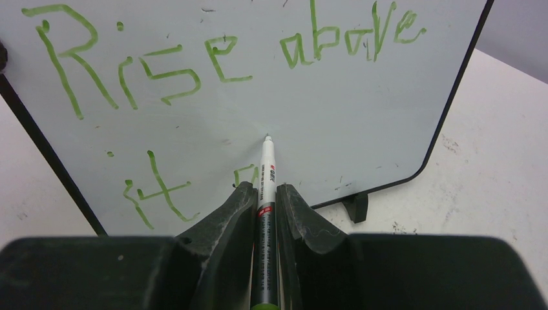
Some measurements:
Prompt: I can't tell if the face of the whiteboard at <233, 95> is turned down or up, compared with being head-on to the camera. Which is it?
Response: down

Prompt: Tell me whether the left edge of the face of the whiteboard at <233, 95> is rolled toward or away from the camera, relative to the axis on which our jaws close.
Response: toward the camera

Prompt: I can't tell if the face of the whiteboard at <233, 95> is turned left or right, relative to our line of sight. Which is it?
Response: right

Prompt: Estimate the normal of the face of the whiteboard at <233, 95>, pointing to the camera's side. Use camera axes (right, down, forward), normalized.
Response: [0.31, 0.64, -0.70]

